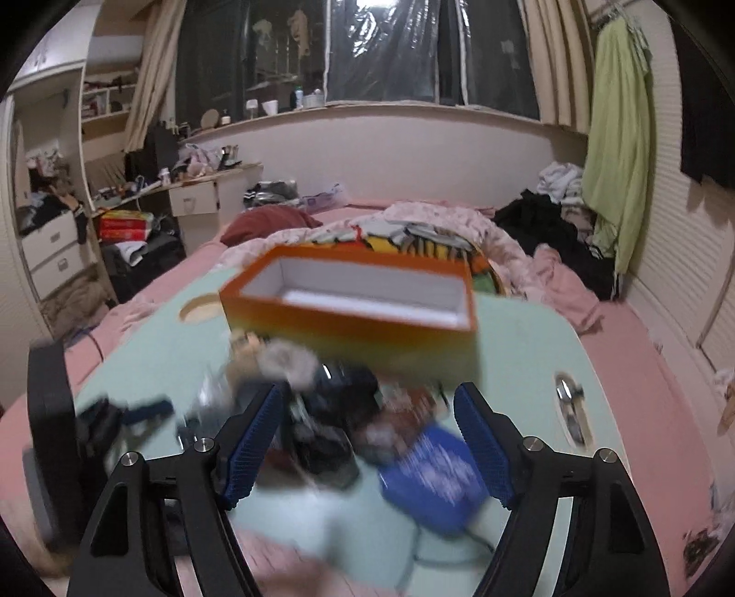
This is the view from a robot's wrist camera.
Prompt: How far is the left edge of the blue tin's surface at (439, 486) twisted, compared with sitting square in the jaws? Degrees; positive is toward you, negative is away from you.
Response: 0

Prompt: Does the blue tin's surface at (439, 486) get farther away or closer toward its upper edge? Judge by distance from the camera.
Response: Farther away.

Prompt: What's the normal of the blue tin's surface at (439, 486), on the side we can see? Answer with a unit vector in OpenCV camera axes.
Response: (0.01, -0.83, -0.56)

